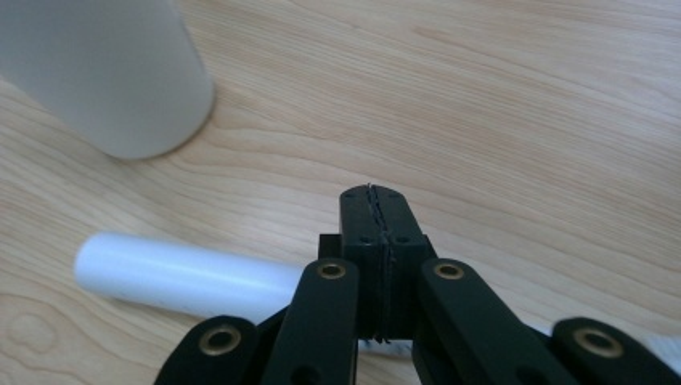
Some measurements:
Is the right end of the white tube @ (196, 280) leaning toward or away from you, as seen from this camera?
toward me
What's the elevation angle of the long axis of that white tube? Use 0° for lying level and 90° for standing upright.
1 degree
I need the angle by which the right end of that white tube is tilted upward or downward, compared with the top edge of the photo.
11 degrees downward
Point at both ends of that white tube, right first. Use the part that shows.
(296, 299) and (76, 257)
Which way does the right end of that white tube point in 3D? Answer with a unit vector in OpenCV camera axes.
(0.98, 0.13, -0.15)
